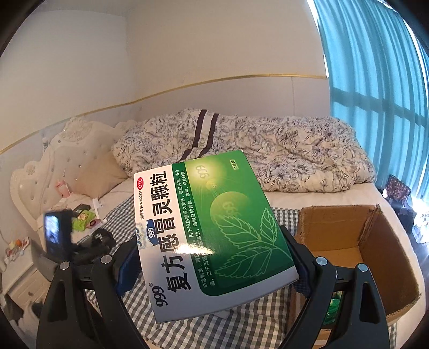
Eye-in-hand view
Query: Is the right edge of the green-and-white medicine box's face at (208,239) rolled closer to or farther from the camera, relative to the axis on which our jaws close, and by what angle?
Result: 0°
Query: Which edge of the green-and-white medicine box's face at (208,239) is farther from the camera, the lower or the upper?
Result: Upper
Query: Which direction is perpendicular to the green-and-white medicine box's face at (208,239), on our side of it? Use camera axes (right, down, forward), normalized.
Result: x=0.00, y=-0.58, z=-0.82
